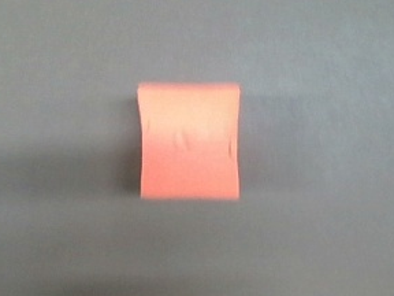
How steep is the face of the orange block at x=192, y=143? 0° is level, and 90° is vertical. 5°
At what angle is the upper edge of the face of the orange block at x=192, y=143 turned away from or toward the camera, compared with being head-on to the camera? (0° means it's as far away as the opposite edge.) Away from the camera by 5°
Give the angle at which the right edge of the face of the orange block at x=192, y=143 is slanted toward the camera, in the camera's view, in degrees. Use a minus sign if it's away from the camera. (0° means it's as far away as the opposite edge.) 0
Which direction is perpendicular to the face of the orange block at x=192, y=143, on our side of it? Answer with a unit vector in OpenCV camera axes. [0.01, -0.07, -1.00]
